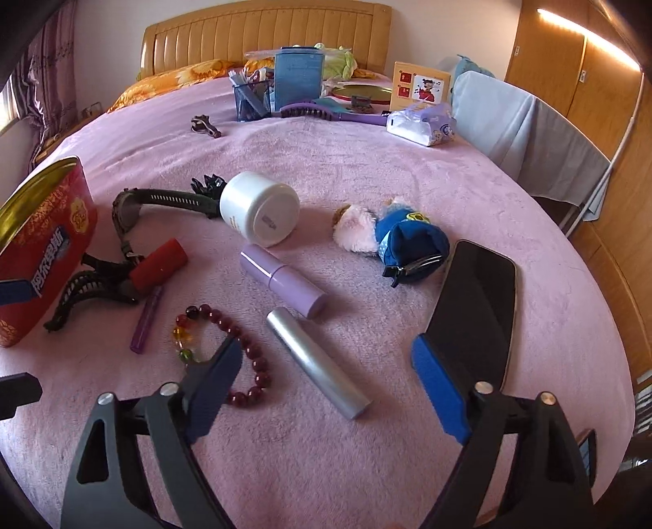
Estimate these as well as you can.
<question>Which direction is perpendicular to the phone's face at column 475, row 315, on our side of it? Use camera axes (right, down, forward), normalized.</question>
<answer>x=-0.03, y=-0.68, z=-0.73</answer>
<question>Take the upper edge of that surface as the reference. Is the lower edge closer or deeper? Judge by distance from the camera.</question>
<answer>closer</answer>
